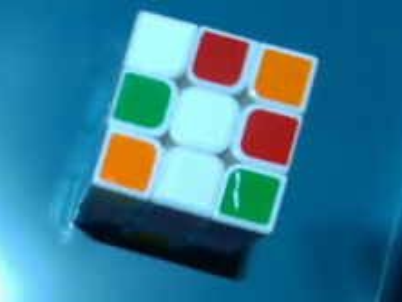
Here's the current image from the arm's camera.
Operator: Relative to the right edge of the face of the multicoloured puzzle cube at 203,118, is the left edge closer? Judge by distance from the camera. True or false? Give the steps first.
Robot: Normal (right, down, forward): x=0.23, y=-0.28, z=-0.93
Result: true
